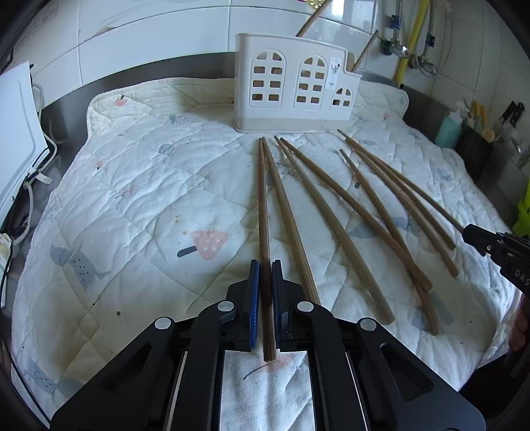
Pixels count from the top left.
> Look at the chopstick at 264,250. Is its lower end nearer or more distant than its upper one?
nearer
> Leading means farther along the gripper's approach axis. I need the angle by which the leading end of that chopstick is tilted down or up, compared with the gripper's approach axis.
31 degrees up
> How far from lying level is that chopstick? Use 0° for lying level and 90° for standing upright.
1 degree
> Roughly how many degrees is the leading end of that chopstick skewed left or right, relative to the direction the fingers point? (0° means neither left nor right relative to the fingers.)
2 degrees left
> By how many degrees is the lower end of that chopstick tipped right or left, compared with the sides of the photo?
2 degrees right
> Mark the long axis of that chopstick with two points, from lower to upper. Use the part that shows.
269,361 and 260,138
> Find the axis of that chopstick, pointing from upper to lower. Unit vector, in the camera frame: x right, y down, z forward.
[0.03, 0.73, -0.68]
